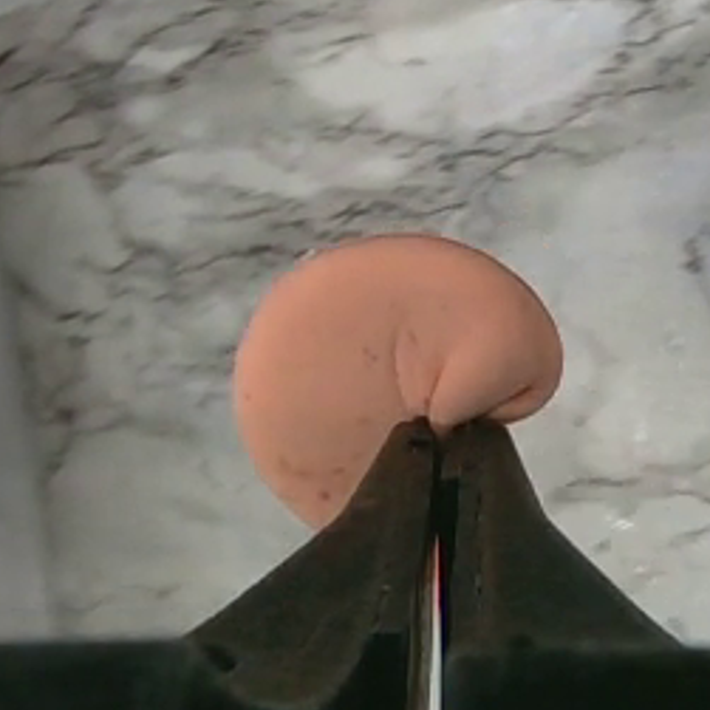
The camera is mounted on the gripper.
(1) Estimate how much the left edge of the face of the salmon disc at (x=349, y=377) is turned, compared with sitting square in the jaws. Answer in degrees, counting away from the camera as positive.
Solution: 8
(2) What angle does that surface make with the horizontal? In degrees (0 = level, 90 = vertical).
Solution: 14°
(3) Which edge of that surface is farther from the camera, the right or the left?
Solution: Left
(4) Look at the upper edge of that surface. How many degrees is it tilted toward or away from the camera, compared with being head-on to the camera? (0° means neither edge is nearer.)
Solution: Toward by 23°
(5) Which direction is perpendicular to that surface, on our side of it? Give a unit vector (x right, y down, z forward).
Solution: x=-0.26, y=0.35, z=-0.90
